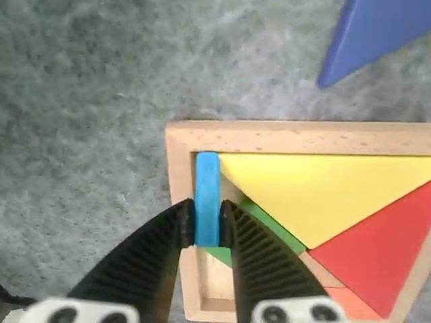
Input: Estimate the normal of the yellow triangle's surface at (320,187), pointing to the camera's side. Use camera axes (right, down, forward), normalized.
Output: (-0.06, 0.51, -0.86)
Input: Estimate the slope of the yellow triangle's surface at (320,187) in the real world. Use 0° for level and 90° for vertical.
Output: 1°
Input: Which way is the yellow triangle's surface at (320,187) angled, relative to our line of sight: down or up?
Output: down
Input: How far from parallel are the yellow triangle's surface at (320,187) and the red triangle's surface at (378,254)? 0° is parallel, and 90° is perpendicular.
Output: 1°
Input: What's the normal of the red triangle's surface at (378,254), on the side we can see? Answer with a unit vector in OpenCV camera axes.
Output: (-0.05, 0.52, -0.85)
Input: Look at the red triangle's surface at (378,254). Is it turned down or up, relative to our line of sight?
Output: down
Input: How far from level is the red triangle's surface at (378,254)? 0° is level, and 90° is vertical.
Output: 0°
